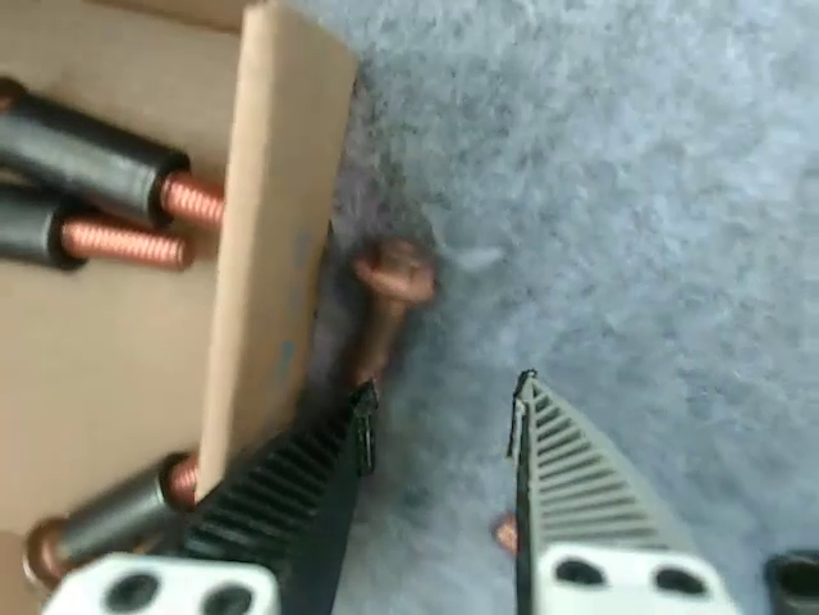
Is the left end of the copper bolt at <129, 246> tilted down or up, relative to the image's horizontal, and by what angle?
10 degrees up

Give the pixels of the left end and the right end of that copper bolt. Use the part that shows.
<60, 233> and <192, 257>

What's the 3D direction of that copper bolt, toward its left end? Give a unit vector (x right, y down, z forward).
(-0.98, -0.17, 0.00)

